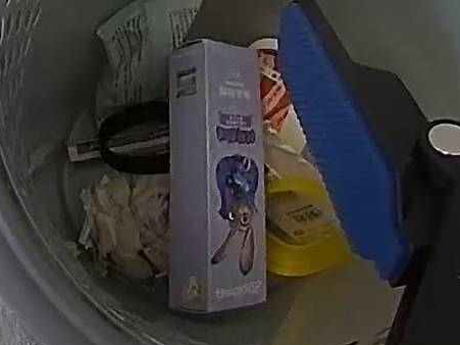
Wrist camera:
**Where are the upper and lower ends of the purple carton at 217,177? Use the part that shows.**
214,39 and 216,312

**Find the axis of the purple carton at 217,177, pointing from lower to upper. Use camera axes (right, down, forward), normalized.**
x=-0.03, y=-0.99, z=0.10

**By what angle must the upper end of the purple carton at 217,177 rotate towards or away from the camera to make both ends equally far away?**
turn it 6 degrees towards the camera

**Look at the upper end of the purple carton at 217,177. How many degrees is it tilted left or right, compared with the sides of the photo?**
0 degrees

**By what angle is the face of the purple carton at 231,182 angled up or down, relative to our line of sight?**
8 degrees up

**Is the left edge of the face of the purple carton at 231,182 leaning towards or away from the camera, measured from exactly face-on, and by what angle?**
39 degrees towards the camera

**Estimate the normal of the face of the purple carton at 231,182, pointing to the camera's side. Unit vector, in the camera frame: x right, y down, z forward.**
x=0.63, y=-0.12, z=-0.77

